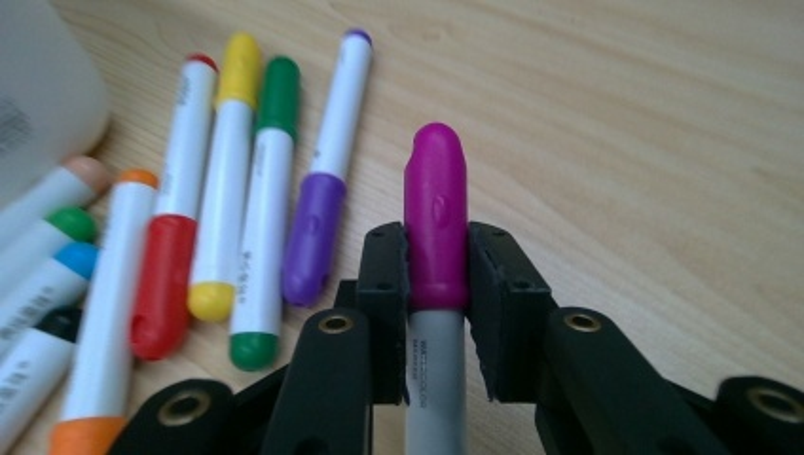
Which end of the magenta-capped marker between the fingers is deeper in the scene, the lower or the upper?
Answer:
the upper end
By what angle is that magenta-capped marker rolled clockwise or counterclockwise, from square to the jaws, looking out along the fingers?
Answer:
2 degrees counterclockwise
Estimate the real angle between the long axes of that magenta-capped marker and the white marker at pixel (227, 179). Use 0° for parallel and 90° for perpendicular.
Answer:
9 degrees
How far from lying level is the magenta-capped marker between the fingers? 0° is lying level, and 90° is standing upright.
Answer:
9 degrees
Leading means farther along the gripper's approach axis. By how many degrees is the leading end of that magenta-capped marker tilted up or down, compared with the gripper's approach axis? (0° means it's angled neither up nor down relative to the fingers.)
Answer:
52 degrees up
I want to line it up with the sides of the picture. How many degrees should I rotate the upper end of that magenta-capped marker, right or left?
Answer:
turn it 3 degrees right
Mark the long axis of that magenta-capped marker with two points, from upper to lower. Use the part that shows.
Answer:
(432, 124) and (441, 309)
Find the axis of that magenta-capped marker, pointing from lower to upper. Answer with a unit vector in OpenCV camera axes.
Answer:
x=-0.02, y=-0.94, z=0.35
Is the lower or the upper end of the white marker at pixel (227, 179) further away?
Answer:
the upper end
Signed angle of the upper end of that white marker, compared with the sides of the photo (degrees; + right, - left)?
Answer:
7
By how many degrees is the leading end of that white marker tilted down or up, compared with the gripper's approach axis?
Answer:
44 degrees up
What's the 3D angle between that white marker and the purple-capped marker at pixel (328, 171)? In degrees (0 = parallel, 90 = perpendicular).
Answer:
11 degrees
